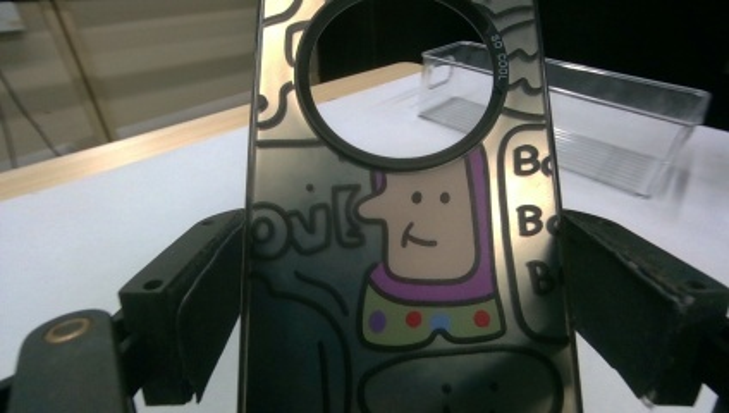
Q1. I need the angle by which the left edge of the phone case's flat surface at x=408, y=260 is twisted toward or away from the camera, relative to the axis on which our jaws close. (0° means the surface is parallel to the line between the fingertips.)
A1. 0°

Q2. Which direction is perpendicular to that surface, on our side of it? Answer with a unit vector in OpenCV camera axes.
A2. (-0.01, -0.20, -0.98)

